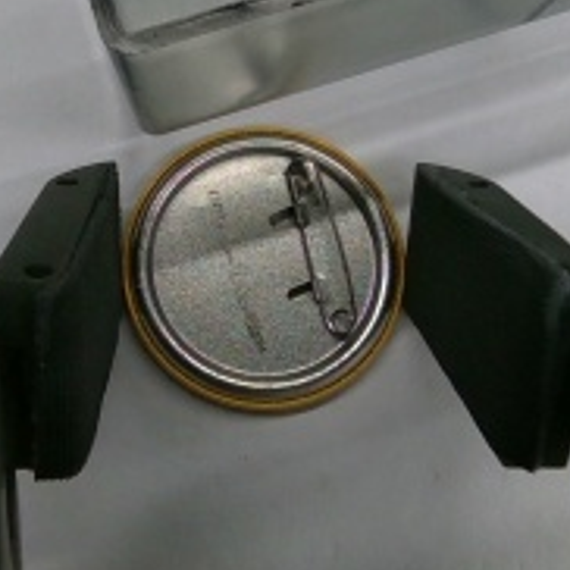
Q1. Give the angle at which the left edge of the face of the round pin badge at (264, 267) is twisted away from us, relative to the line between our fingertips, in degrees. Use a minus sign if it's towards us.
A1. 0

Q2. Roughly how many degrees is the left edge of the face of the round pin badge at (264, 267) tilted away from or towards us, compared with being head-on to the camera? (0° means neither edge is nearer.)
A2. 4 degrees towards.

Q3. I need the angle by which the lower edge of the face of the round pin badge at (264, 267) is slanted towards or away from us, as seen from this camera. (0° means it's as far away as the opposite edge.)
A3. 6 degrees towards.

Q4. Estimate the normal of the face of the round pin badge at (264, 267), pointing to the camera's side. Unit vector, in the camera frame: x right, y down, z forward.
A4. x=0.10, y=-0.07, z=-0.99

